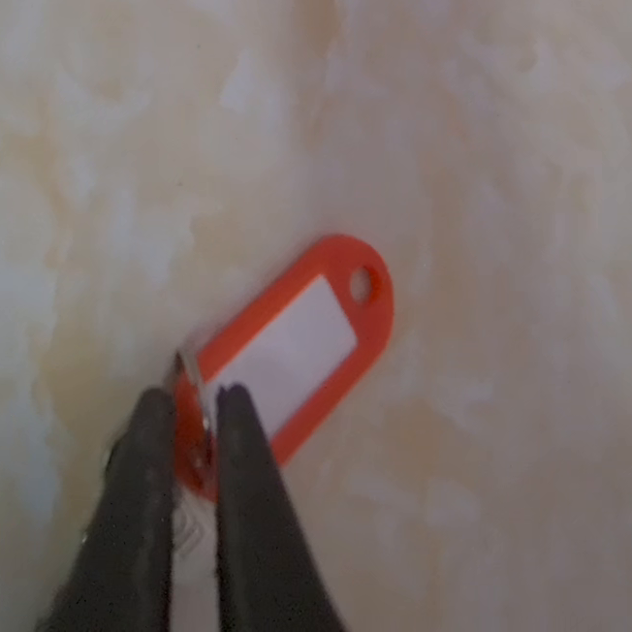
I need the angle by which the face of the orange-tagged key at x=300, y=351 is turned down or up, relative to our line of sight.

11° down

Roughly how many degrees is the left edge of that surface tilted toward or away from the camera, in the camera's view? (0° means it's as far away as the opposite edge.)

30° toward

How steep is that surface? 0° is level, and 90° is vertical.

1°

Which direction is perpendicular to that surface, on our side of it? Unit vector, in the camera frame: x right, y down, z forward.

x=0.52, y=0.13, z=-0.85

